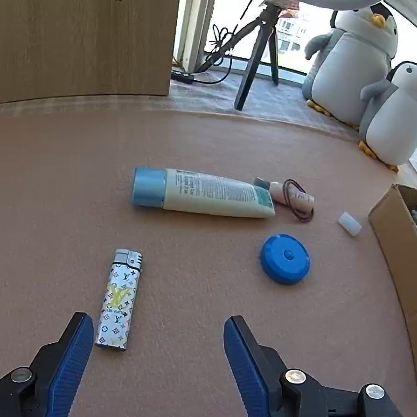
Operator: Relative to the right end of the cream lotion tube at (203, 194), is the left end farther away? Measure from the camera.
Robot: No.
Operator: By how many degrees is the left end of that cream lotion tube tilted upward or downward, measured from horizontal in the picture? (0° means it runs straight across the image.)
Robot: Upward by 7°.
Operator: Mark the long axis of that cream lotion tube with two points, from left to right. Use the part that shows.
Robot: (130, 186) and (276, 205)
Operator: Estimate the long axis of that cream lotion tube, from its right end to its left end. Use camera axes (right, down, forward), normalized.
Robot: [-0.95, -0.11, -0.28]
